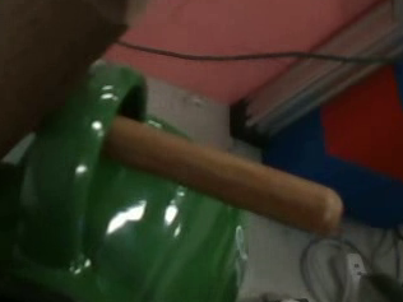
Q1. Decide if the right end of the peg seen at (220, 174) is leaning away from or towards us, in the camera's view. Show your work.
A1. Ends: right (341, 219); left (108, 132)
Axis, left to right (right, down, forward): (0.90, 0.33, -0.29)
Result: towards

